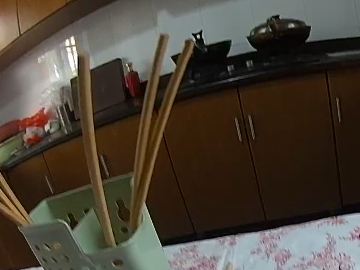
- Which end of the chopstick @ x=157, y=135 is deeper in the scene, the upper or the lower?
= lower
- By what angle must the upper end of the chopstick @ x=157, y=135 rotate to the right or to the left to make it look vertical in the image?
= turn it left by 17°
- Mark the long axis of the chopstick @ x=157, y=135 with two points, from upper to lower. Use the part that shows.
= x=193, y=40 and x=132, y=233
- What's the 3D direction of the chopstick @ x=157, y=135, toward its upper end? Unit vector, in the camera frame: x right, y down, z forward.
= [0.30, -0.93, -0.21]
